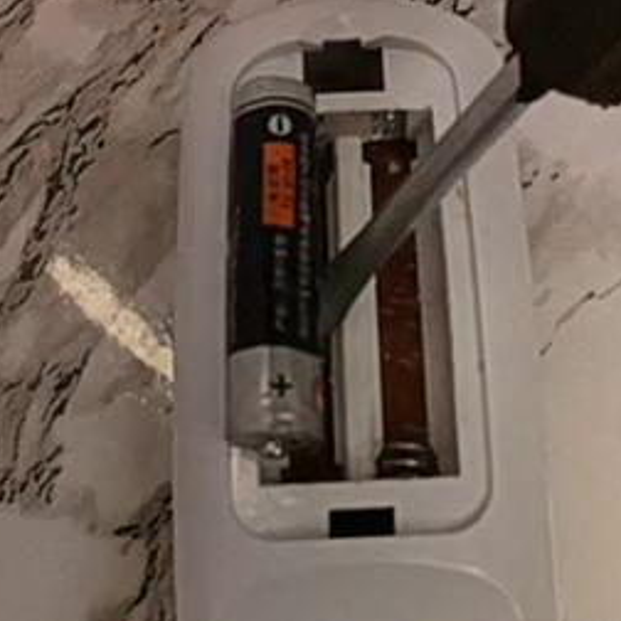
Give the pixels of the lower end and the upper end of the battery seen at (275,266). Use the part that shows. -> (273,454) and (280,77)
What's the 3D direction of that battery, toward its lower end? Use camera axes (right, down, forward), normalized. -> x=0.00, y=0.94, z=-0.33
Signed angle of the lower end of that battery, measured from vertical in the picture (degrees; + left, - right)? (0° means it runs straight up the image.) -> 1
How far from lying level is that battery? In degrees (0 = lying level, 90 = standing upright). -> 5°.
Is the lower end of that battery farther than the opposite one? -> No.
